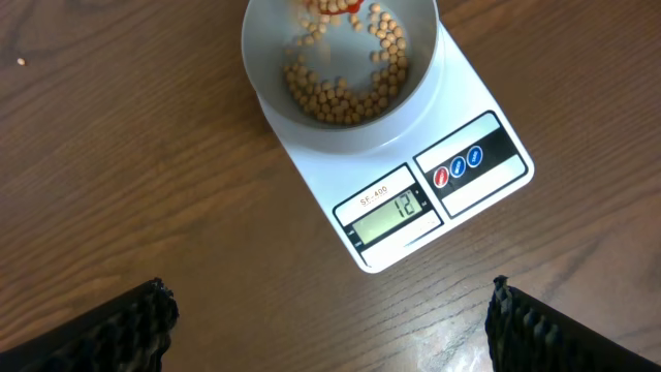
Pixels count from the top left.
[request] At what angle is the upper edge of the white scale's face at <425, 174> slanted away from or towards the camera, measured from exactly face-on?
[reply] towards by 1°
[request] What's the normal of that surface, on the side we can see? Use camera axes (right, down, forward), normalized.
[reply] x=-0.10, y=0.04, z=-0.99
